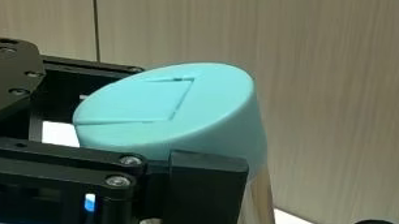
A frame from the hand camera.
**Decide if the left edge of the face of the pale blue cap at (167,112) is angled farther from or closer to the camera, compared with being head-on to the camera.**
farther

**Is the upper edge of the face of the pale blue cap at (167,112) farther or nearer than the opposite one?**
farther

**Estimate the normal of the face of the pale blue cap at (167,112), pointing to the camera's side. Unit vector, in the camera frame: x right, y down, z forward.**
(-0.15, -0.89, -0.43)

